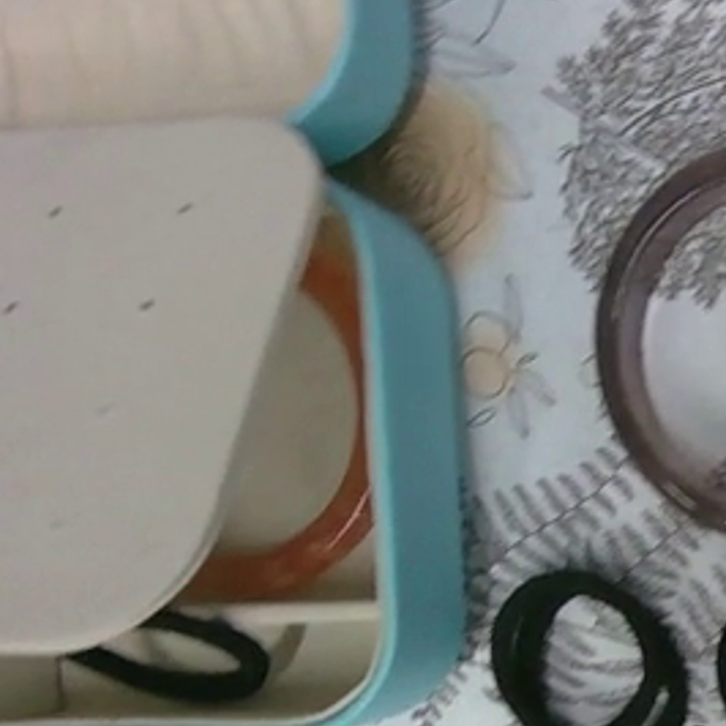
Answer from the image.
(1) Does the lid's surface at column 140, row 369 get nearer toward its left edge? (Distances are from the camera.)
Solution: No.
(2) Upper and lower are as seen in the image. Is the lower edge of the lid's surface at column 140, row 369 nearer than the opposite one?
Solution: Yes.
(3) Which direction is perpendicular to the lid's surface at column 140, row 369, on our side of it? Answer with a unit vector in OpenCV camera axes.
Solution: x=-0.48, y=-0.58, z=-0.67
